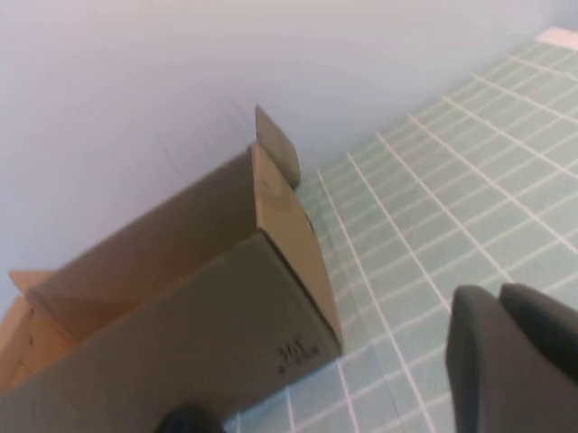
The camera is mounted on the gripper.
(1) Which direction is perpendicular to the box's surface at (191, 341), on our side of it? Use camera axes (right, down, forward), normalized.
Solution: [0.17, 0.45, -0.87]
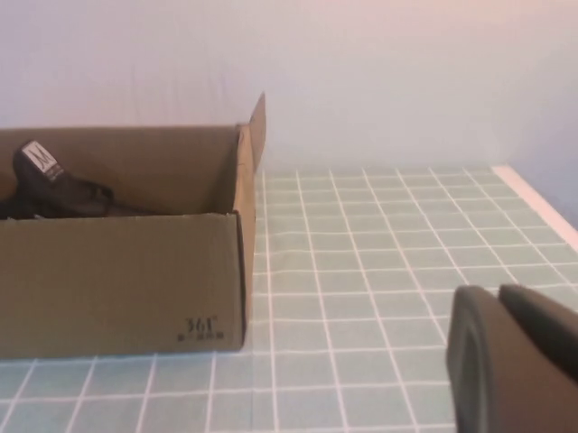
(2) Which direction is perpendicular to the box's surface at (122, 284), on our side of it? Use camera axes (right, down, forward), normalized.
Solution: [0.08, 0.55, -0.83]
